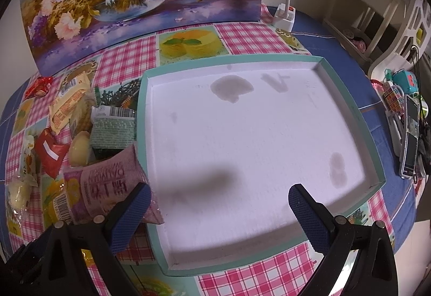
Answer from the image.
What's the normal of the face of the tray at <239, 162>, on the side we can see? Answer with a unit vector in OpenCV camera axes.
x=0.02, y=-0.34, z=-0.94
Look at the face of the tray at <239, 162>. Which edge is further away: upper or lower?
the upper edge
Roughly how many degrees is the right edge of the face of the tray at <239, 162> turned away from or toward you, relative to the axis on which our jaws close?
away from me by 2°
